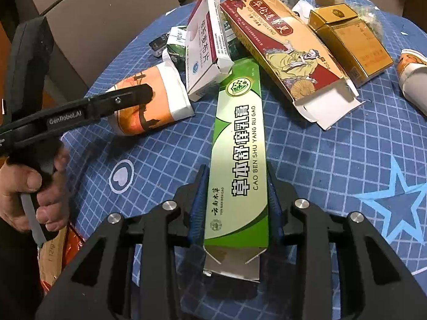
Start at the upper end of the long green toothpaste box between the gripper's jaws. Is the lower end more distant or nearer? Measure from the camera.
Nearer
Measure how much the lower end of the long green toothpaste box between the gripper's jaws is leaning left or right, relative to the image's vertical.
Left by 2°
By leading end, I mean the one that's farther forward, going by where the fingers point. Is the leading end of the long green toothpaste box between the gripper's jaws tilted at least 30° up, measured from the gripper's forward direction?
Yes
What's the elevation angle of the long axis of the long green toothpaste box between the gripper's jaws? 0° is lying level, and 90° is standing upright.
0°
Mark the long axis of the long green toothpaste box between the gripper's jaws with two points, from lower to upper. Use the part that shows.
232,281 and 241,58
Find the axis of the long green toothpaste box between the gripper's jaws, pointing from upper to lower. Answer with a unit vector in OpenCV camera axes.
[-0.10, 0.91, -0.41]
